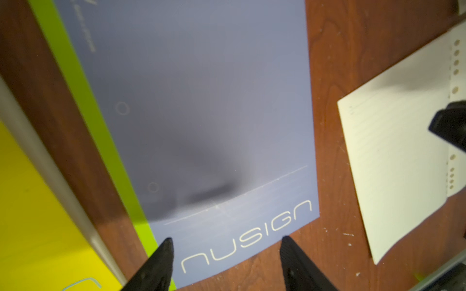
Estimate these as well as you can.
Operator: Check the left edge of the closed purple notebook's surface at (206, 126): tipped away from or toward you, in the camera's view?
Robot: Toward me
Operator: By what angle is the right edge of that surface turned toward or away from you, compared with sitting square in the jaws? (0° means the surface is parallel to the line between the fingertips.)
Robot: Away from me by 17°
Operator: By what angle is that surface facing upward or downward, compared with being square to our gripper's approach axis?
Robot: Upward by 12°
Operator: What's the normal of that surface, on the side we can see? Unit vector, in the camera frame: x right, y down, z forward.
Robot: [0.32, 0.22, -0.92]
